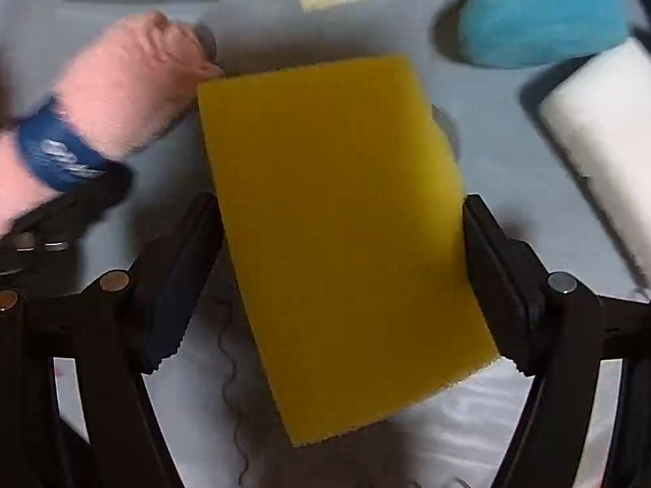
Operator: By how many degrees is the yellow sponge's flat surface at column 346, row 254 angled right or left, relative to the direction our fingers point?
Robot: Right by 10 degrees
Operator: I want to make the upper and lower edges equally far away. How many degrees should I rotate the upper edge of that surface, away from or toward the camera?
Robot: Turn it toward the camera by 1 degree
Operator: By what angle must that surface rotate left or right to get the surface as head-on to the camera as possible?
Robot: Turn it left by 9 degrees
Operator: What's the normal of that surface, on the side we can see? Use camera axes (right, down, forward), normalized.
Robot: x=0.11, y=-0.05, z=-0.99
